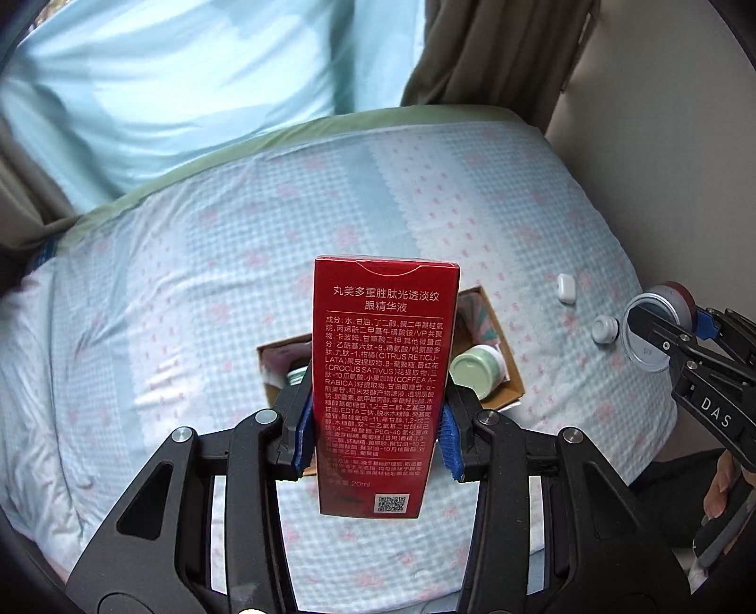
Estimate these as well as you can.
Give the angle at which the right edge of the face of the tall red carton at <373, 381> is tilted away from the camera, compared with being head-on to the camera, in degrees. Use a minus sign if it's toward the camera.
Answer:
0
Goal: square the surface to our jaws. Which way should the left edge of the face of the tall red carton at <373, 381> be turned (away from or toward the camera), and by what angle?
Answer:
0 degrees
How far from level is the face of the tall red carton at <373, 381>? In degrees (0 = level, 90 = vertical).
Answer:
27 degrees
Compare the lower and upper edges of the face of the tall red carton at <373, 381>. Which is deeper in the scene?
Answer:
lower
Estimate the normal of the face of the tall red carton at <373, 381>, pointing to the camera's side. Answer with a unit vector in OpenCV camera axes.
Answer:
(0.01, 0.18, -0.98)
